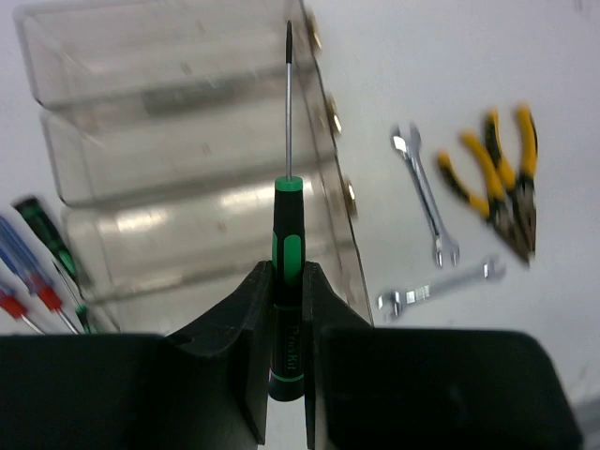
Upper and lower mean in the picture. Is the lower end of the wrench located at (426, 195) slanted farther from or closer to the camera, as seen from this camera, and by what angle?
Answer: Farther from the camera by 4 deg.
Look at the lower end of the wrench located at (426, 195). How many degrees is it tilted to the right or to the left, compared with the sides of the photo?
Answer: To the right by 20 deg.
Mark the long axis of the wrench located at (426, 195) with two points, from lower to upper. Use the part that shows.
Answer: (451, 266) and (401, 126)
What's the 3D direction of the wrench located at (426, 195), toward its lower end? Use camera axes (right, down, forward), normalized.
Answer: (0.35, 0.94, 0.03)
